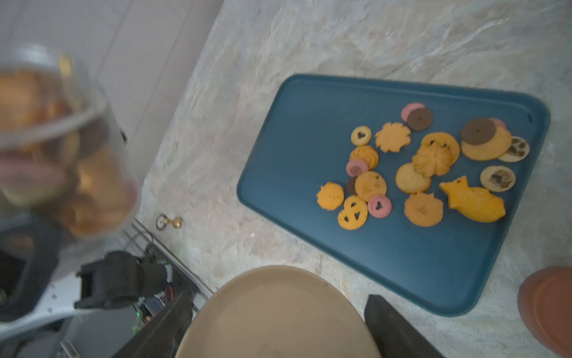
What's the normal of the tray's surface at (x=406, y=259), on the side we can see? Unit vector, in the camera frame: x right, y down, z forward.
(-0.42, -0.26, -0.87)
